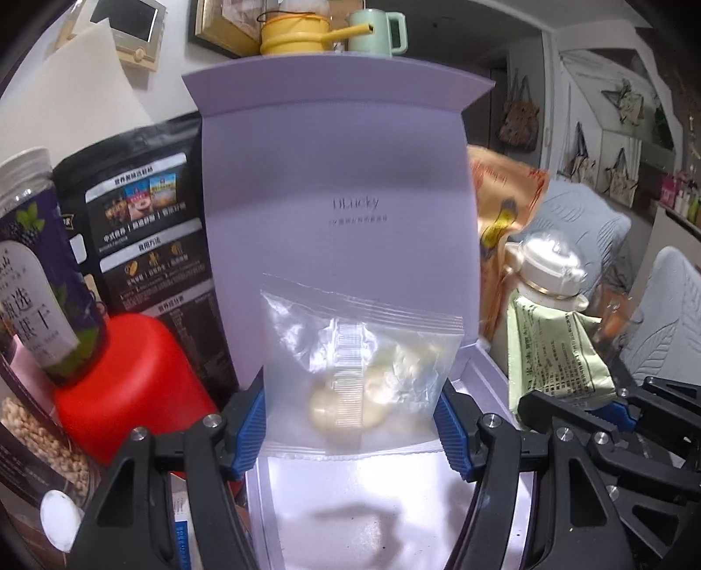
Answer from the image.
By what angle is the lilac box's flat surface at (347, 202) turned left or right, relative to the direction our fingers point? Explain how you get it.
Normal (right, down, forward): x=0.22, y=0.16, z=-0.96
Fingers: x=-0.02, y=-0.22, z=0.97
Result: right by 12°
